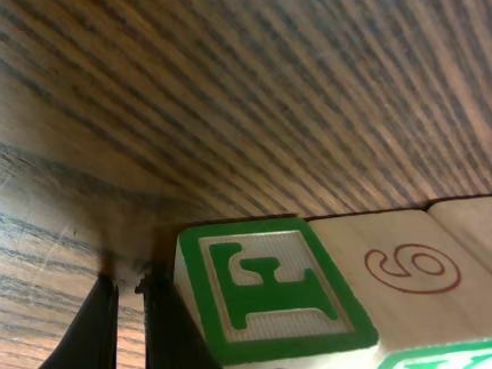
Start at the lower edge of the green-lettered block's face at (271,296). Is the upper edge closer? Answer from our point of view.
No.

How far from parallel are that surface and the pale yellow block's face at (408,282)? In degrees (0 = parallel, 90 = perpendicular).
4 degrees.

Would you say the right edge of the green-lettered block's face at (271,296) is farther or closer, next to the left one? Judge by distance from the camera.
Farther.

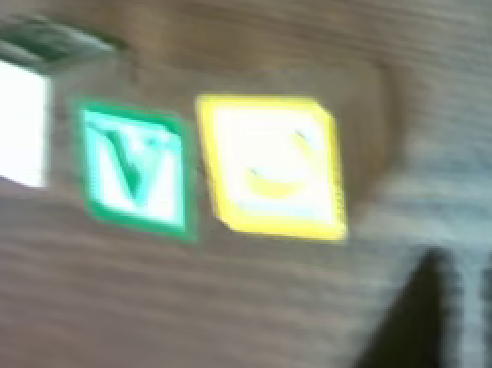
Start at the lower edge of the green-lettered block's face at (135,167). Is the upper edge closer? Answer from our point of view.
Yes.

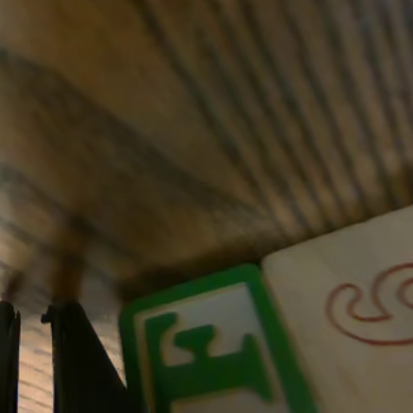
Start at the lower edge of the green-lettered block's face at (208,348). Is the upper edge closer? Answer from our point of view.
No.

